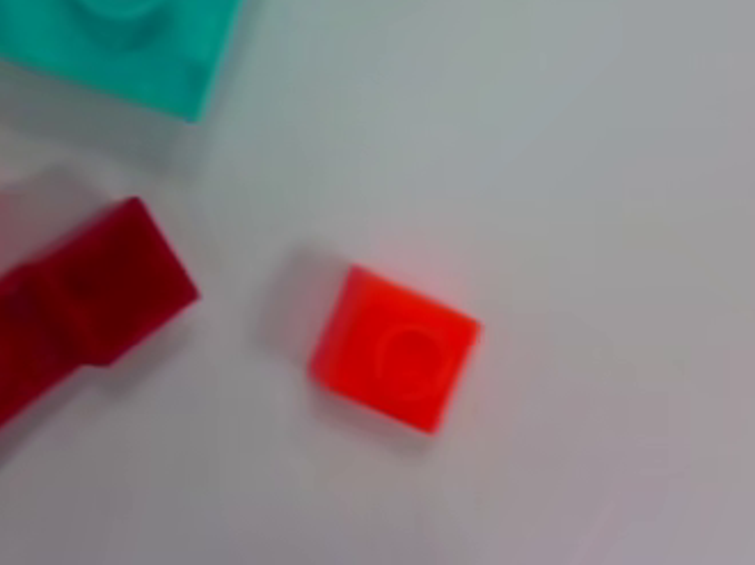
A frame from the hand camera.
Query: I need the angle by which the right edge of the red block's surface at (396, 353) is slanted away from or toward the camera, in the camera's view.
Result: 8 degrees away from the camera
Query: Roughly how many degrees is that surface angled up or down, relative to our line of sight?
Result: 11 degrees down
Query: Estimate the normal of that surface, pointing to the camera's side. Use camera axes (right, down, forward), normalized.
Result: (0.12, 0.14, -0.98)
